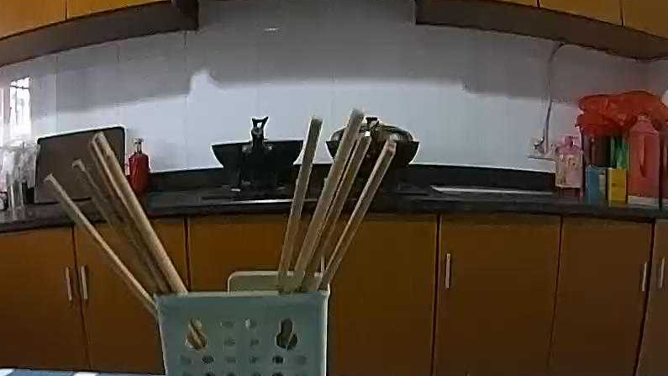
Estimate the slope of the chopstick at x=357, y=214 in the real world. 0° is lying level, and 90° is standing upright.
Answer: 59°.
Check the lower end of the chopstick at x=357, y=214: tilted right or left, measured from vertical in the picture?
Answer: Left.
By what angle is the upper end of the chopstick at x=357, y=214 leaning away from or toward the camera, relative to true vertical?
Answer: 21° toward.
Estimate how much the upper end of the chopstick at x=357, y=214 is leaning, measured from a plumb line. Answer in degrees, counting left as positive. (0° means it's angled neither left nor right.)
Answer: -24
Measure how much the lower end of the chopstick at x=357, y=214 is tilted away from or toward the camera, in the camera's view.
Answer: 26° away.
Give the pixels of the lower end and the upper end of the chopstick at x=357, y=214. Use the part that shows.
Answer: x=321, y=289 and x=394, y=140
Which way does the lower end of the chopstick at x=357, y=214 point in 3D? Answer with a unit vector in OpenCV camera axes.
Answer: (-0.37, 0.84, 0.39)
